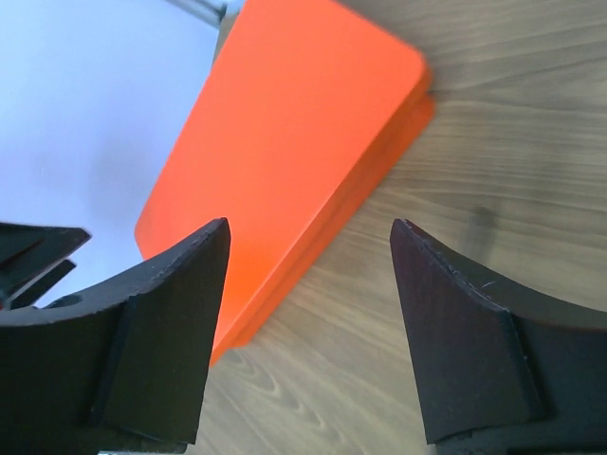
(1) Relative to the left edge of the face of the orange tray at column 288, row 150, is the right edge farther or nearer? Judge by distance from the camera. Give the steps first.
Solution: Normal (right, down, forward): (-0.63, -0.12, -0.77)
Result: Nearer
